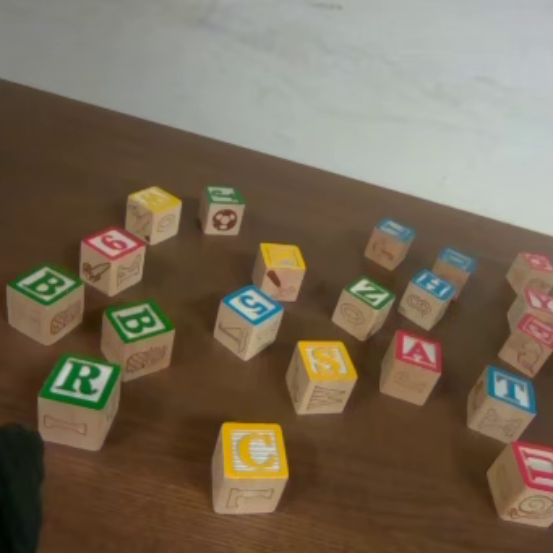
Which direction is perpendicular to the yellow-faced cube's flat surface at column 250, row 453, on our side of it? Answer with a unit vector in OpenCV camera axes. [0.22, -0.77, -0.60]
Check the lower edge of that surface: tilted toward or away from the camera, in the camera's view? Toward the camera
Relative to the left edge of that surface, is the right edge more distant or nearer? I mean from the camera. More distant
